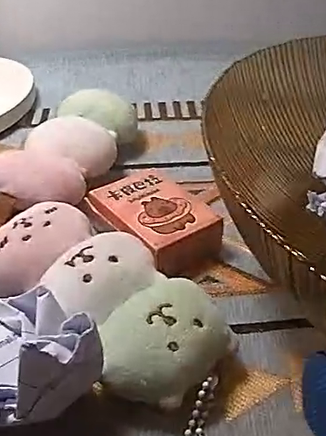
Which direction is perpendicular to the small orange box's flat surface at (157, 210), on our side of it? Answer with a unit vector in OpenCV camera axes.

(0.02, -0.80, -0.60)

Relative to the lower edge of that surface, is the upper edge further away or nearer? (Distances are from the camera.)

further away

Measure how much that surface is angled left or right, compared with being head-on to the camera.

right by 1°

